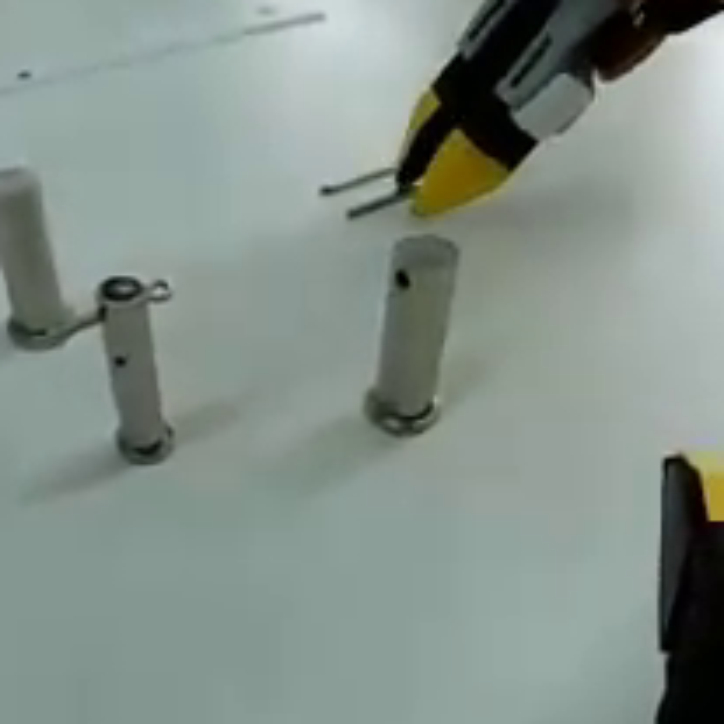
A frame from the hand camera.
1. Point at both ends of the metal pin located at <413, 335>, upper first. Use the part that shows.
<427, 235> and <397, 435>
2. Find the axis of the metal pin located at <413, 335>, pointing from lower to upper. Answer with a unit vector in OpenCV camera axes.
(0.07, -0.73, -0.68)
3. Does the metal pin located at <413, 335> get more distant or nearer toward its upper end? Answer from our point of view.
nearer
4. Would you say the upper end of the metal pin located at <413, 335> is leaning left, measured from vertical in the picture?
no
